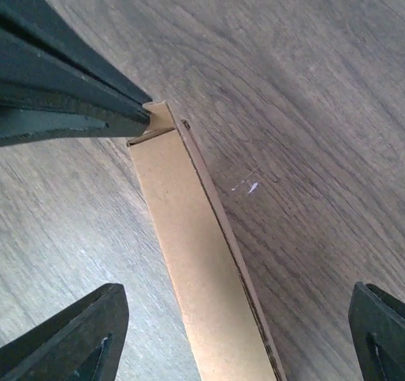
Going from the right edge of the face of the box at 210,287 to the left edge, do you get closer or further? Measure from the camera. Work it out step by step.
Normal (right, down, forward): x=-0.20, y=-0.12, z=-0.97
Result: Further
